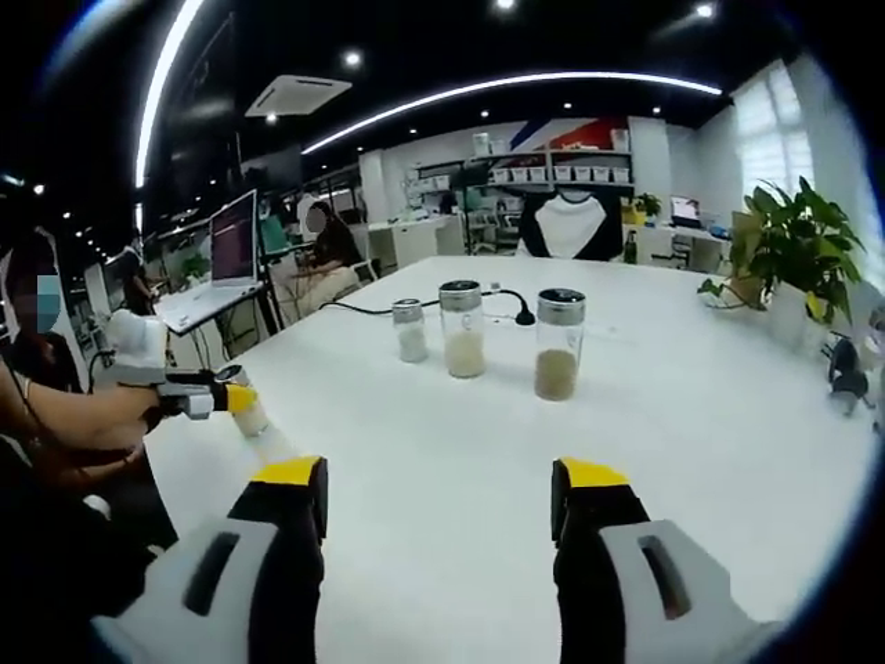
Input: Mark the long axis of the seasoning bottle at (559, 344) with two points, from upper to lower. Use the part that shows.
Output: (562, 289) and (554, 400)
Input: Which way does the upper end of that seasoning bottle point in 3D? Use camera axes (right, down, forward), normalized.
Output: x=-0.11, y=-0.91, z=-0.39
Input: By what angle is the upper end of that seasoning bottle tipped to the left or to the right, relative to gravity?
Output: 0°.
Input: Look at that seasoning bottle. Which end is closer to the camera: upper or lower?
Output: Upper.
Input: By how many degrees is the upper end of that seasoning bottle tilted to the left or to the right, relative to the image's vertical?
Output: Right by 4°.
